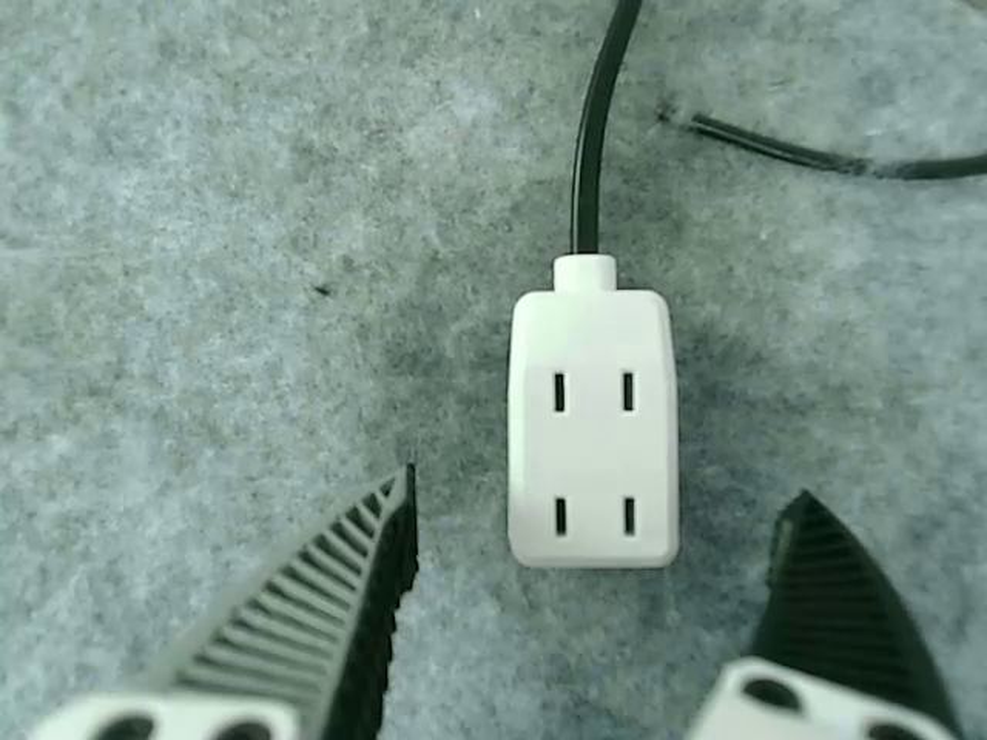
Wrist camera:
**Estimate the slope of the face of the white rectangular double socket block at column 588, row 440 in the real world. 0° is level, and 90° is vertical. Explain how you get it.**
Normal (right, down, forward): x=-0.10, y=-0.11, z=-0.99
Up: x=-0.04, y=-0.01, z=-1.00
Result: 7°

